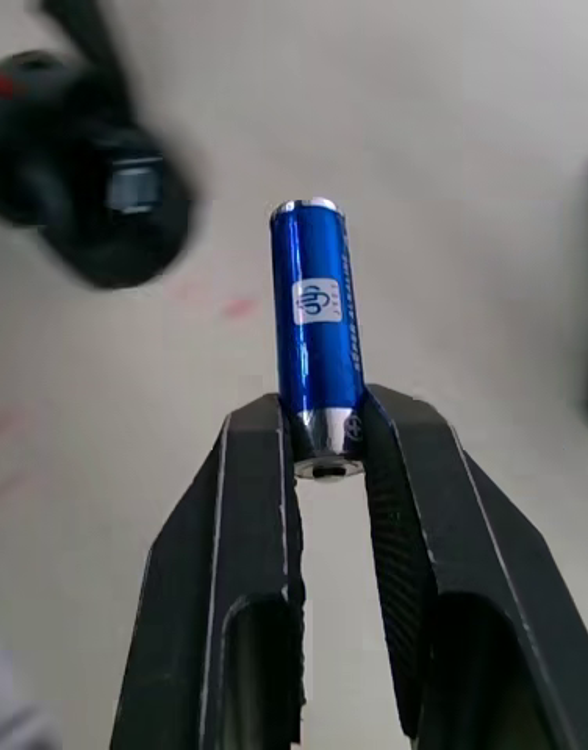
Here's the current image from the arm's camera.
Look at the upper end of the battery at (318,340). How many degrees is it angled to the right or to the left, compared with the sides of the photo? To the left by 5°
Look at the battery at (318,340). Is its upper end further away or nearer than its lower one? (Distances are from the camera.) Further away
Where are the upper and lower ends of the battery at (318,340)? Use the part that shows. (306,199) and (329,479)
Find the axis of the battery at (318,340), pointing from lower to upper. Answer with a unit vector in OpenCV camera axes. x=-0.05, y=-0.90, z=0.42
